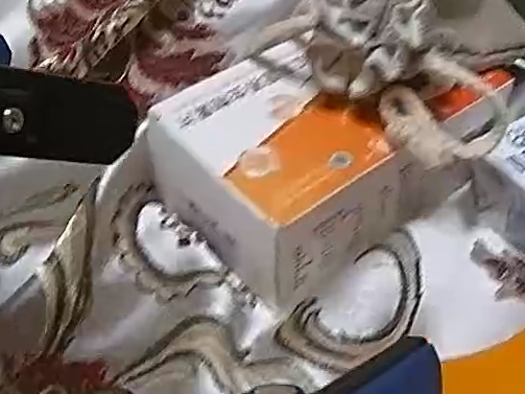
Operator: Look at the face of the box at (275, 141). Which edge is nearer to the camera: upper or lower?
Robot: The lower edge.
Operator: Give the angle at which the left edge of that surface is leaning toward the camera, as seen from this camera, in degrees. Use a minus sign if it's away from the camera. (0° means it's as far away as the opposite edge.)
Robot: -1
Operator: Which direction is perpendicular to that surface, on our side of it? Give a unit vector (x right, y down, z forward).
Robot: x=-0.04, y=-0.71, z=-0.70
